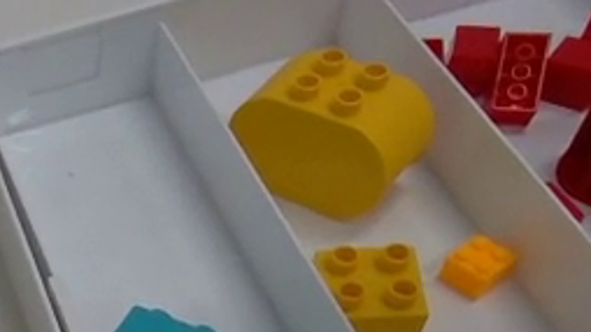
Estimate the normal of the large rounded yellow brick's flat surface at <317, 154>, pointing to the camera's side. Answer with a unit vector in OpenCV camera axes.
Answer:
(-0.47, 0.48, -0.75)
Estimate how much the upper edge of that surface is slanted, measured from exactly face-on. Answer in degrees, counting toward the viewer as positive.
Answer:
32
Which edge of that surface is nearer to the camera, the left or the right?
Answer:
the right edge
